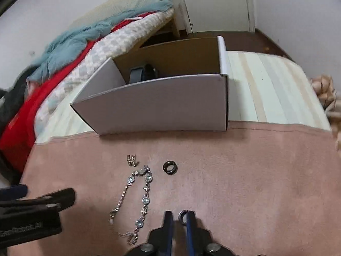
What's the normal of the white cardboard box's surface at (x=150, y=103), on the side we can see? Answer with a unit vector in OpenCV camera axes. x=-0.18, y=0.77, z=-0.61
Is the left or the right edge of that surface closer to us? right
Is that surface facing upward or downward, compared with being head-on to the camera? down
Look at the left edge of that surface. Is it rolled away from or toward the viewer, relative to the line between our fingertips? away
